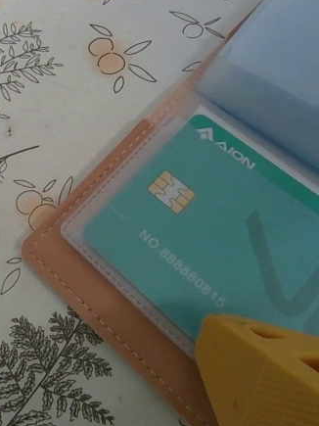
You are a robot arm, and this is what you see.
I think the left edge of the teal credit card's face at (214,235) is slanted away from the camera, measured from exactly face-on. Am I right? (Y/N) N
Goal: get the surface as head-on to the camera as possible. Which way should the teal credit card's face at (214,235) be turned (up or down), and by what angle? Turn it 13° down.
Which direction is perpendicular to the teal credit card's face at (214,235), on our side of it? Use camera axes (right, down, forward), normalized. [0.23, -0.26, -0.94]
